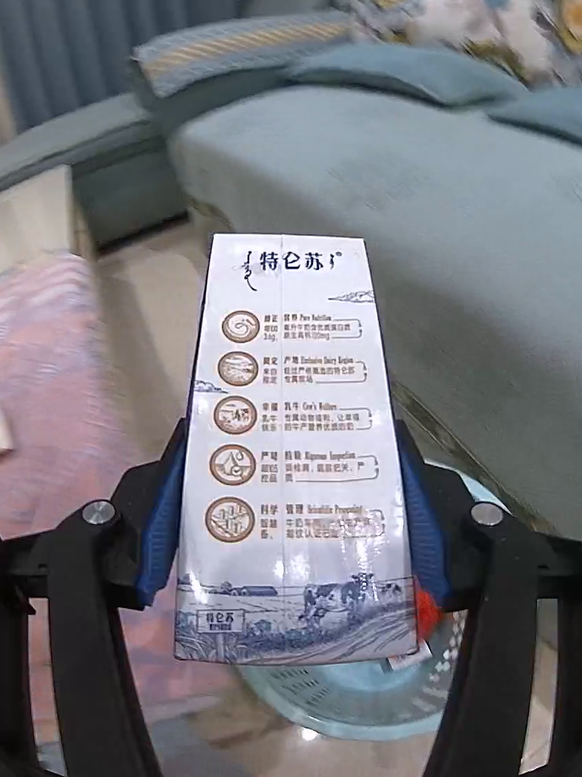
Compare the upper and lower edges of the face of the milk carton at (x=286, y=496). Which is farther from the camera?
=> The upper edge.
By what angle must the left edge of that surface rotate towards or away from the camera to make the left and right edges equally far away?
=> Turn it away from the camera by 2°.
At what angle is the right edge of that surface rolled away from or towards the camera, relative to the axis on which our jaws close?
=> Away from the camera by 2°.
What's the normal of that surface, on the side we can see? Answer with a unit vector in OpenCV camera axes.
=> x=0.04, y=-0.49, z=-0.87
